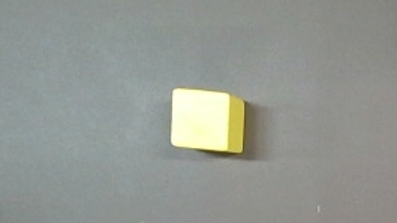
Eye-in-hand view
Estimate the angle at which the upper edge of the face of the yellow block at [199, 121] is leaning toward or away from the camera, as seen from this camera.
4° away from the camera
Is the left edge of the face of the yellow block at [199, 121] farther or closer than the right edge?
Farther
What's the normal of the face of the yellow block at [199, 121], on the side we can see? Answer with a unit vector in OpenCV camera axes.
(-0.30, -0.09, -0.95)
